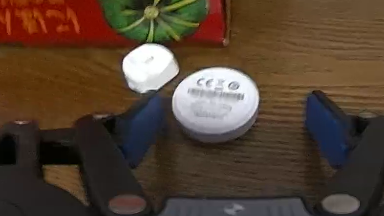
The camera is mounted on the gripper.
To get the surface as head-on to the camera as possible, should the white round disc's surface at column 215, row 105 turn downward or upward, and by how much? Turn it down by 36°
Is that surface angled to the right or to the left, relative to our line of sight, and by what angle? Left by 8°
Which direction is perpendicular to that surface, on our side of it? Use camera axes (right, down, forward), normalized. x=-0.15, y=-0.58, z=-0.80
